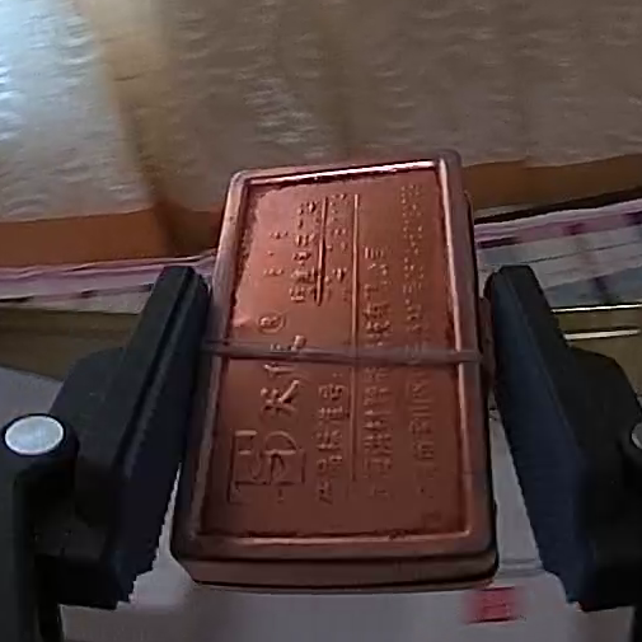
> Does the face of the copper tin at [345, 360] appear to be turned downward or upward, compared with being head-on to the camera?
upward
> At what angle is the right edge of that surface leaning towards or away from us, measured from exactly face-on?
6° towards us
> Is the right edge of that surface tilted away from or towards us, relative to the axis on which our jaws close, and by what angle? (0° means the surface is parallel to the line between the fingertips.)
6° towards us
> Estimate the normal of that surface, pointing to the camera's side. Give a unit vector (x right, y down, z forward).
x=-0.11, y=-0.58, z=-0.81
